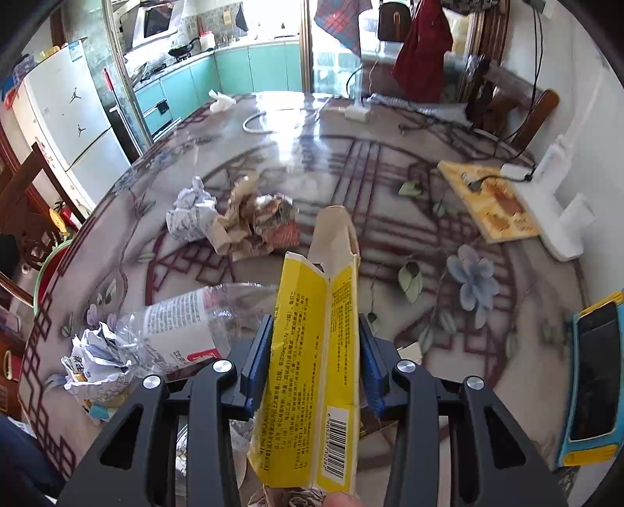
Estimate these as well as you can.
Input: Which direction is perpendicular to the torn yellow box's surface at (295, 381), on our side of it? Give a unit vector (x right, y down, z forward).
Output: [0.39, -0.48, -0.78]
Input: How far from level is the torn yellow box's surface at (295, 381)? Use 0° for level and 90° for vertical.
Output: 25°
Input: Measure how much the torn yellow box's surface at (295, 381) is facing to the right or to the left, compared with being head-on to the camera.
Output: Right by 19°
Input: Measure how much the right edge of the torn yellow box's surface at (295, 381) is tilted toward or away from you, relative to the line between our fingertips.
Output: Away by 23°
